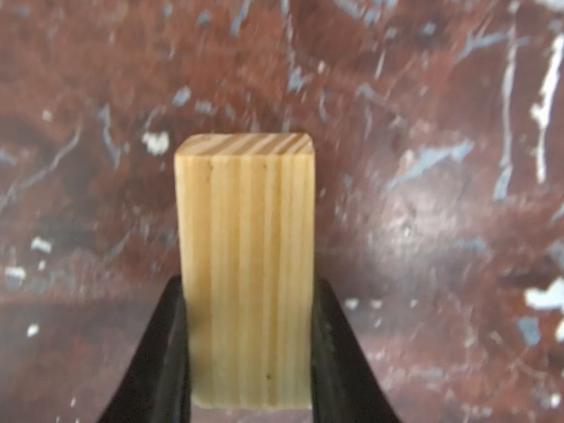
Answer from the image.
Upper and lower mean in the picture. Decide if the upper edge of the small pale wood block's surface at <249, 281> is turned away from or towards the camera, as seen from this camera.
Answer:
towards
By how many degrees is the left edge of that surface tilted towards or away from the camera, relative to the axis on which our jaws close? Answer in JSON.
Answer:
{"direction": "away", "degrees": 2}
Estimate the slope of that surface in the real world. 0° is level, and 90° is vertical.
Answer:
2 degrees
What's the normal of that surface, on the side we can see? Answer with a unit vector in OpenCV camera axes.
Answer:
[0.04, 0.47, -0.88]
